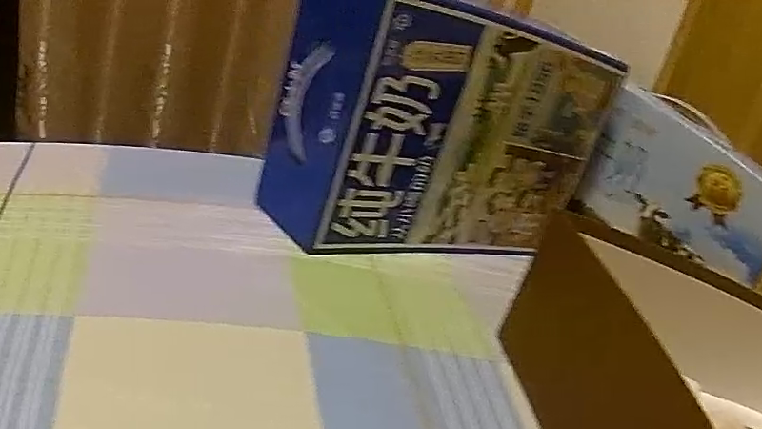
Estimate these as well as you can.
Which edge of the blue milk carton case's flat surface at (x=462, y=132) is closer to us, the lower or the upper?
the upper edge
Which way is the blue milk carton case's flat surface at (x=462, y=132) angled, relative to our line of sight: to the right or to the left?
to the right
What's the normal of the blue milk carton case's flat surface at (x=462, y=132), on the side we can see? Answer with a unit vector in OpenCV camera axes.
x=0.54, y=0.51, z=-0.67
